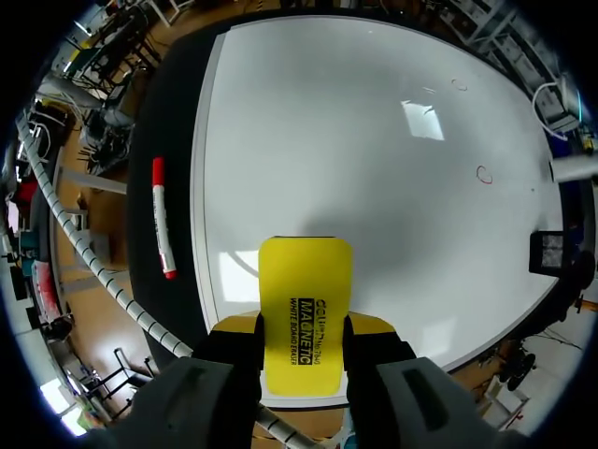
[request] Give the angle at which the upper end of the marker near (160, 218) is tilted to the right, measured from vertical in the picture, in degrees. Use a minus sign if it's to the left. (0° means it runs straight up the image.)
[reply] -6
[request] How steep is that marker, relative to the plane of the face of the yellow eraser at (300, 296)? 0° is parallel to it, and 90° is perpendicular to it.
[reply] 3 deg
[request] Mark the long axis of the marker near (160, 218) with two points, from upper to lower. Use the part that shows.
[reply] (158, 157) and (171, 279)
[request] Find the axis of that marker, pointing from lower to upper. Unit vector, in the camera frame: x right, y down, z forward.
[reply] x=-0.21, y=-0.98, z=0.05
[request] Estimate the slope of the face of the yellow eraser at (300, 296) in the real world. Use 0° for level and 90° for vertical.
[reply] 3 deg
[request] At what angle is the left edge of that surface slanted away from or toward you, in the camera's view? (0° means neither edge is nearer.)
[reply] 1 deg away
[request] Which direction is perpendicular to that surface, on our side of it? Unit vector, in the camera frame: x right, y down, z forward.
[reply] x=-0.03, y=-0.10, z=-1.00
